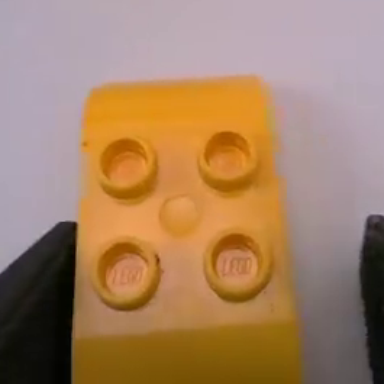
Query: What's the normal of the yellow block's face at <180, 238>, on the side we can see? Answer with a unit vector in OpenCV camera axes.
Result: (-0.04, -0.23, -0.97)
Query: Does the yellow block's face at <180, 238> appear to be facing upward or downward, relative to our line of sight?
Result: Up
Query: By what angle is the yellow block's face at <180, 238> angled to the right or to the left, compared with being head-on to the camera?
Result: Left by 3°
